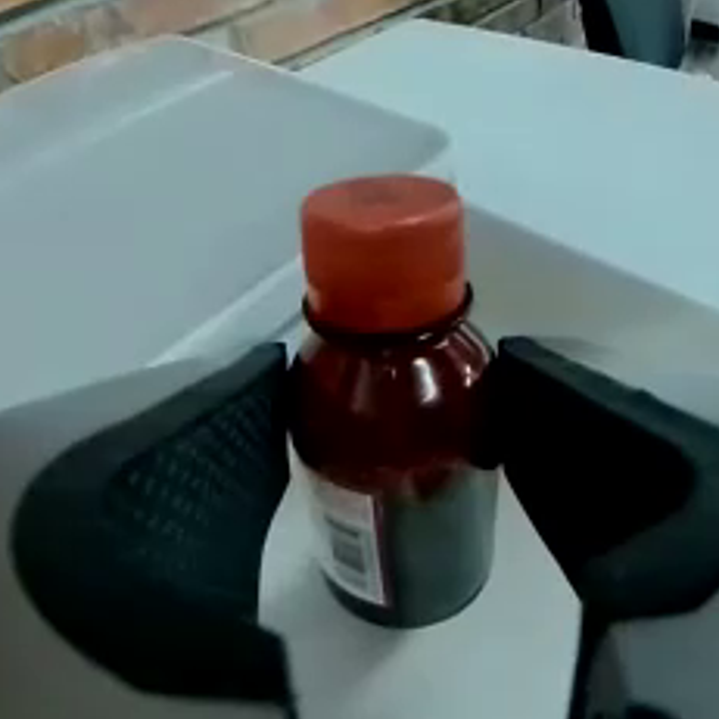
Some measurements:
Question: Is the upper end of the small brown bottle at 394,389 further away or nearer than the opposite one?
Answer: Nearer.

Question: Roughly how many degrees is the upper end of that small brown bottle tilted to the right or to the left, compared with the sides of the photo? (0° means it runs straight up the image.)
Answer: Left by 2 deg.

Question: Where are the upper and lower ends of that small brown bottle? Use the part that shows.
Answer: 385,177 and 404,627

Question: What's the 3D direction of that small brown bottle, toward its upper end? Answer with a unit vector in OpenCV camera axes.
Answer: (-0.05, -0.87, -0.49)

